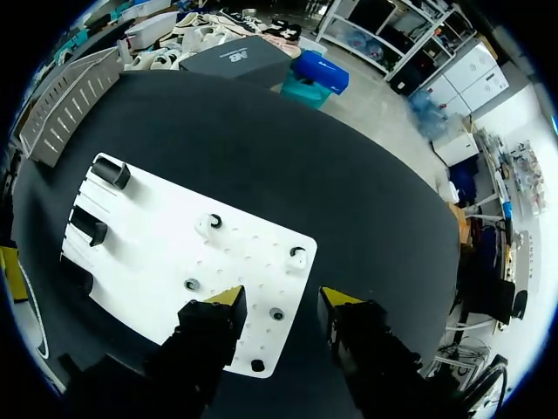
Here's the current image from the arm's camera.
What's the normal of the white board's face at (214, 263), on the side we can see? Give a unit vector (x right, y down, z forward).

[0.22, -0.25, -0.94]

